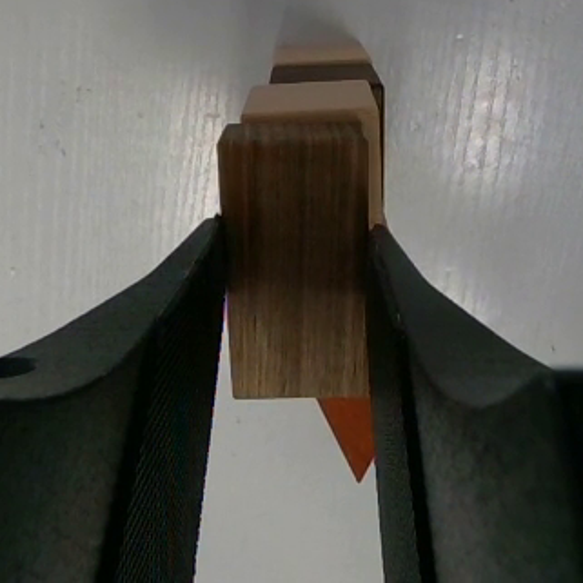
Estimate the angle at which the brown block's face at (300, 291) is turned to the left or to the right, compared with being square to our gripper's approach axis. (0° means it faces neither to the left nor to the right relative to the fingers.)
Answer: 0 degrees.
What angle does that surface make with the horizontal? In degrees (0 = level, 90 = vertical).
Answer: 4 degrees.
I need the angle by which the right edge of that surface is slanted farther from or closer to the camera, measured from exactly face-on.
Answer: Closer by 2 degrees.
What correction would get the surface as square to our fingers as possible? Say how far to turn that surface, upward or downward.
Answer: Turn it down by 36 degrees.
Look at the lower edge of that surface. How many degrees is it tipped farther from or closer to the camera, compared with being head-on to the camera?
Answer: Farther by 26 degrees.
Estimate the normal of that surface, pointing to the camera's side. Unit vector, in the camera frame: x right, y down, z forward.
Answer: [-0.05, 0.44, -0.90]
